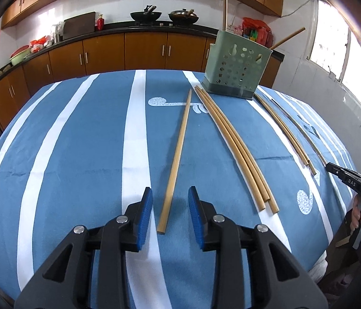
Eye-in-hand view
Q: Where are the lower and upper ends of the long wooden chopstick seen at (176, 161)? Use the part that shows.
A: (160, 234) and (190, 88)
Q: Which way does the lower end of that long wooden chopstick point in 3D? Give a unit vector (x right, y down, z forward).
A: [-0.14, 0.73, -0.66]
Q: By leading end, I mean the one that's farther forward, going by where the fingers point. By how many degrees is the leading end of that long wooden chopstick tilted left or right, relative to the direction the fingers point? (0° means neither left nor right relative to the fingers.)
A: 13° right.
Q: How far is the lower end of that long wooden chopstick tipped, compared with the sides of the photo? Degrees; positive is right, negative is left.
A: -12
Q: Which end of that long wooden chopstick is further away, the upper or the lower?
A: The upper end.
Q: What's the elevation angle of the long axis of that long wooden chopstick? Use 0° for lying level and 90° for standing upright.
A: 0°.
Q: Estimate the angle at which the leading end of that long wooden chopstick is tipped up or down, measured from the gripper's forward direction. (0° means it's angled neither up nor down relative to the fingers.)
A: 33° up.
